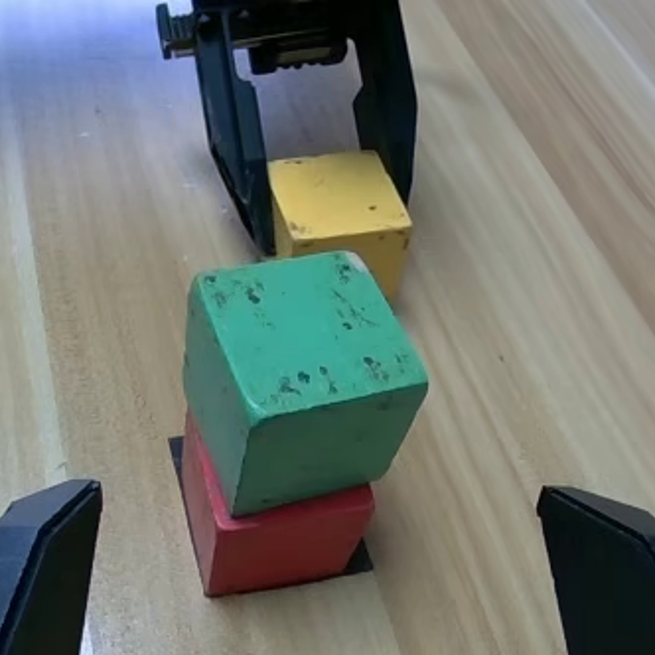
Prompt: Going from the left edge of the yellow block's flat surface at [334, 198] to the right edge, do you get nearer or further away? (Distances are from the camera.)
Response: Further away

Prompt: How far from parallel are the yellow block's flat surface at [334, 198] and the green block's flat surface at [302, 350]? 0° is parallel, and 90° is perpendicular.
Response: 3 degrees

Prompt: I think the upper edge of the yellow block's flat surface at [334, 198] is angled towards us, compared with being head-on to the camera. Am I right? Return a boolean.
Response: False

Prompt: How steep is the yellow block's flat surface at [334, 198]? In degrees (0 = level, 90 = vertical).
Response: 2 degrees

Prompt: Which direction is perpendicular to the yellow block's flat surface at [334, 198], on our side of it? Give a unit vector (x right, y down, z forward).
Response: [0.18, -0.64, -0.75]

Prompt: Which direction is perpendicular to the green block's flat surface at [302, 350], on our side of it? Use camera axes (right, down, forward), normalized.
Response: [0.19, -0.68, -0.71]

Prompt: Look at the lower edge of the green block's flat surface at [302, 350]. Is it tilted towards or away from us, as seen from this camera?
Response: Towards

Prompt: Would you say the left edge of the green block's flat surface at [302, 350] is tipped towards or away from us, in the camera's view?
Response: Towards

